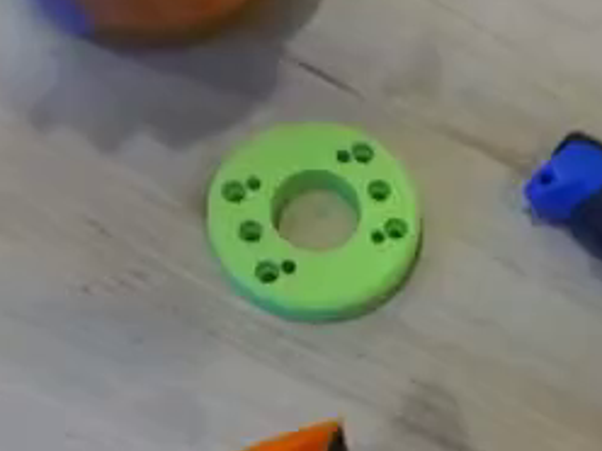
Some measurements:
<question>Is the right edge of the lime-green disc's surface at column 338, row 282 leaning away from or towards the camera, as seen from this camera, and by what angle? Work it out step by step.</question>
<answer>Normal (right, down, forward): (-0.04, -0.39, -0.92)
Result: 0°.</answer>
